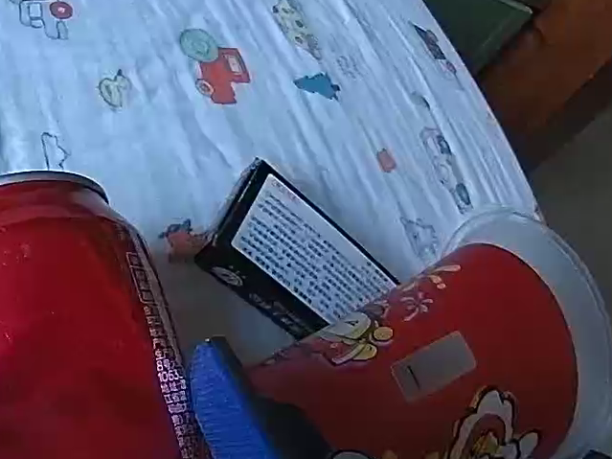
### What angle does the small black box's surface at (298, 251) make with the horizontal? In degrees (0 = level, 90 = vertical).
4°.

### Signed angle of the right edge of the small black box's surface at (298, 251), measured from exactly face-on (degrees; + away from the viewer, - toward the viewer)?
37

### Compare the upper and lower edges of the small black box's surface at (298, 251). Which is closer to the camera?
Lower.

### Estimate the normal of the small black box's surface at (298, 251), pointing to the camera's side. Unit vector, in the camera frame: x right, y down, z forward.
x=0.57, y=-0.39, z=-0.73

